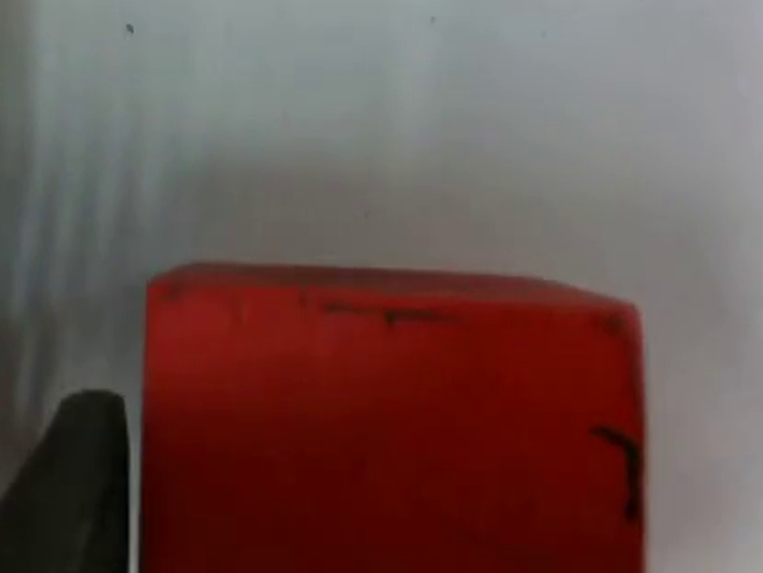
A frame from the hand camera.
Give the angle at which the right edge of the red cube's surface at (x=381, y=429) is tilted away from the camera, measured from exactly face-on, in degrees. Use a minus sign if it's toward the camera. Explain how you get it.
Normal (right, down, forward): [0.08, -0.13, -0.99]
Result: 5
